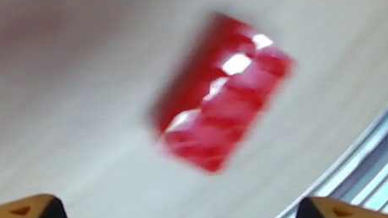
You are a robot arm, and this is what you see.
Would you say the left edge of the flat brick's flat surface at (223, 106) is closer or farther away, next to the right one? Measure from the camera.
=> closer
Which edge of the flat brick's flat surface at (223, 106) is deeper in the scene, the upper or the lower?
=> lower
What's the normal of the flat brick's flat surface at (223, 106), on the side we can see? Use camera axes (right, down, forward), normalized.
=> x=0.21, y=0.32, z=-0.92
